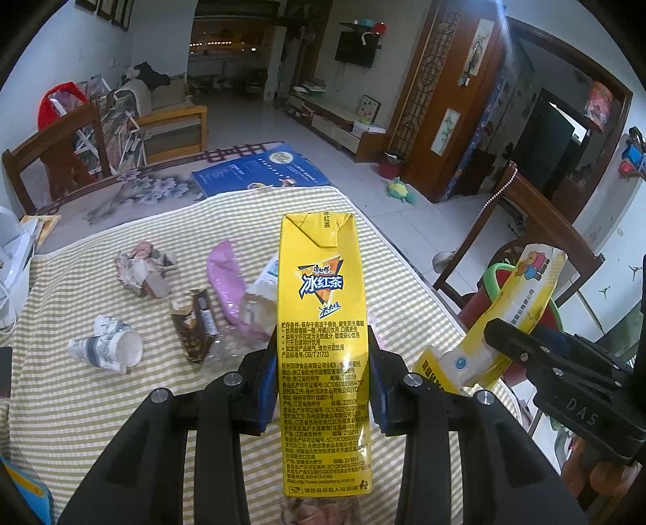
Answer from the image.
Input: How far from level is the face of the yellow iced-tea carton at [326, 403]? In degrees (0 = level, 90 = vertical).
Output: 25 deg
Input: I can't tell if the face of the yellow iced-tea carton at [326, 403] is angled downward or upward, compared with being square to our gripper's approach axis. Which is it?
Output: Upward
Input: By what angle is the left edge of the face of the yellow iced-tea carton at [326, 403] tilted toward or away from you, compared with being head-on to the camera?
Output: 4 deg toward me
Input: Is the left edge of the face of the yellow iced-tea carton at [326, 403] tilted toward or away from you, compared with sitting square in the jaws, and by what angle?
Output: 2 deg toward me
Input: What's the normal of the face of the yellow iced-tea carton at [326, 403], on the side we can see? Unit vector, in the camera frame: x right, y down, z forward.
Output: [0.05, -0.32, -0.95]
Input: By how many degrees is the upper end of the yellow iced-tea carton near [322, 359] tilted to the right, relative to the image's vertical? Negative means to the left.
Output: -3
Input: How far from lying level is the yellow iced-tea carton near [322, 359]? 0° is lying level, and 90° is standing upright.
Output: 21 deg
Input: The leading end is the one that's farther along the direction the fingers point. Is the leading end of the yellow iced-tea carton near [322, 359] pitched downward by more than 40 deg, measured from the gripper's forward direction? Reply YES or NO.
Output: NO
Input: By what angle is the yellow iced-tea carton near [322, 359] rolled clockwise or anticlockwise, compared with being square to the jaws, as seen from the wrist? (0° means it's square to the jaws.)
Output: 4 deg anticlockwise
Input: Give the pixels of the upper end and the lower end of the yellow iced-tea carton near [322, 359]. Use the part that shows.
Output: [314, 211] and [330, 502]
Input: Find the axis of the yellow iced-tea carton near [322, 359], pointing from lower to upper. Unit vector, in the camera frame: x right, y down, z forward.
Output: [-0.05, -0.94, 0.34]
